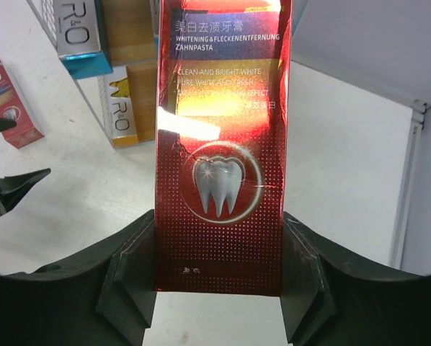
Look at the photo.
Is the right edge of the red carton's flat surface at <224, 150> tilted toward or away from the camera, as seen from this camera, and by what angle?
toward the camera by 2 deg
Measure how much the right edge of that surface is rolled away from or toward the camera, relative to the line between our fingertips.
toward the camera by 4 deg
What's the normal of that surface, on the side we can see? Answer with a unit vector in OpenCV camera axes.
(-0.07, -0.05, -1.00)
